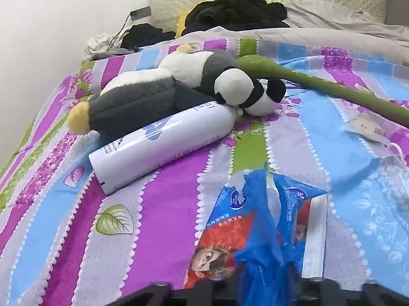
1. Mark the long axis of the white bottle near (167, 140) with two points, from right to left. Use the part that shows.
(241, 109) and (97, 178)
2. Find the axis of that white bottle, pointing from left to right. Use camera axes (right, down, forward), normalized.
x=0.83, y=-0.41, z=0.38
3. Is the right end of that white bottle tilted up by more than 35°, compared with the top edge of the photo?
no
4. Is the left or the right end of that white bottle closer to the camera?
left
